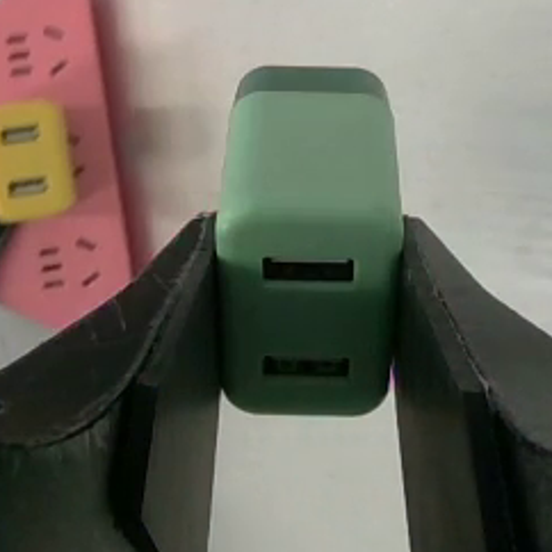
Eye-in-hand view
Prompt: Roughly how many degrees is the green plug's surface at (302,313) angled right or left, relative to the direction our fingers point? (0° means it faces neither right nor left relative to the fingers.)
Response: 1° left

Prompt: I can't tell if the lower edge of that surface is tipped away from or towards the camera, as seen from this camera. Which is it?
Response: Away

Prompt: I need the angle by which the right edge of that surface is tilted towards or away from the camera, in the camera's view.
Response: 2° towards

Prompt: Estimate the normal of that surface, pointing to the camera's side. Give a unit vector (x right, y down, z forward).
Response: [-0.06, 0.53, -0.84]

